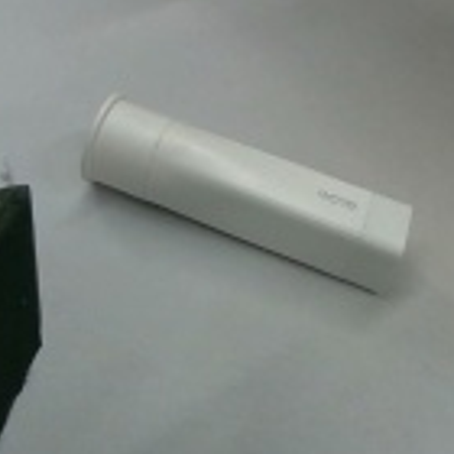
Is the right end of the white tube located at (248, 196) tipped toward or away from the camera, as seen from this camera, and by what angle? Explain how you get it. Ends: right (408, 259); left (90, 133)
Axis, left to right (right, down, forward): x=0.93, y=0.37, z=-0.06
Result: toward the camera by 3 degrees
